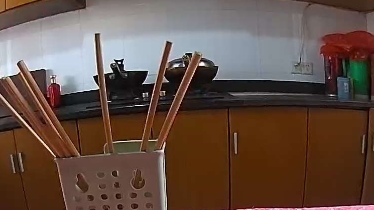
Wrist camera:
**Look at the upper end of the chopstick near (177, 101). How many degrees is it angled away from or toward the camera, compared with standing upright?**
toward by 17 degrees

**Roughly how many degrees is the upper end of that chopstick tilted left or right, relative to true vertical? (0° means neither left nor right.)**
right by 25 degrees

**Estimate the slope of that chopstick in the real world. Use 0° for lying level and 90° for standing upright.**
61 degrees

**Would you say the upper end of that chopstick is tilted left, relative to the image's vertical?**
no

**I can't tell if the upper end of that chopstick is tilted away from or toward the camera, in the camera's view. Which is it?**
toward

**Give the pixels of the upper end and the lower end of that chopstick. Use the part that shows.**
(199, 52) and (156, 150)

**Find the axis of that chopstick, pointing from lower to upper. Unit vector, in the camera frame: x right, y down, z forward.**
[0.38, -0.87, -0.31]

